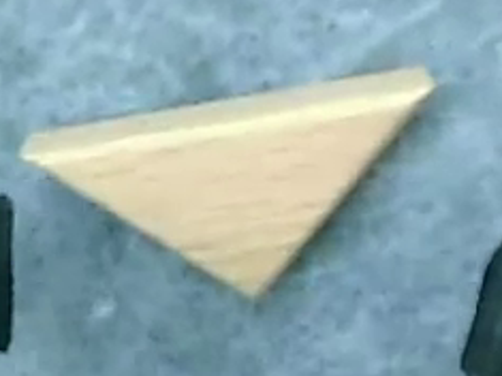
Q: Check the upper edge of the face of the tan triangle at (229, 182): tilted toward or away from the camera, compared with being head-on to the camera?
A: toward
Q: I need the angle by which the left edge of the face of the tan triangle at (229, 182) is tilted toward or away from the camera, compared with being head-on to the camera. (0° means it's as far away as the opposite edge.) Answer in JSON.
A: {"direction": "toward", "degrees": 1}
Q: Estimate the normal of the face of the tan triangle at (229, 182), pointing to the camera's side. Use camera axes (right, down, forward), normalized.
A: (0.04, 0.38, -0.92)
